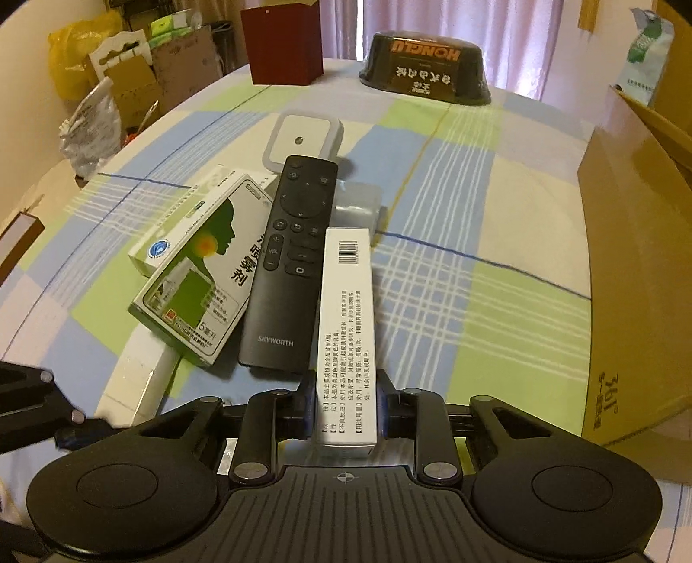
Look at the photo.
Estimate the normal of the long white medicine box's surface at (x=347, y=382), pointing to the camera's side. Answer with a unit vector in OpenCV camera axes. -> x=-0.01, y=-0.66, z=-0.75
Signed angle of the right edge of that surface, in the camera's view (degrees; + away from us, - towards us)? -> 0
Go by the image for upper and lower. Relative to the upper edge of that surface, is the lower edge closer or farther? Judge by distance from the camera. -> closer
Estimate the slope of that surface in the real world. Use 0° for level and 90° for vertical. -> 4°
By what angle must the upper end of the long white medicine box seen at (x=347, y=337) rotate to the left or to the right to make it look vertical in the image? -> turn it to the left by 1°
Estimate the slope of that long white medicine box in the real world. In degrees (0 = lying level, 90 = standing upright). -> 4°
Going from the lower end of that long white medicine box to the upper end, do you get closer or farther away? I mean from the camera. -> farther away
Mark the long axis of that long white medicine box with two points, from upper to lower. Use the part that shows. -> (x=349, y=227) and (x=345, y=448)
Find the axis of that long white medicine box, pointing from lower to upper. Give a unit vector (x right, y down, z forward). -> x=0.02, y=-0.76, z=0.65
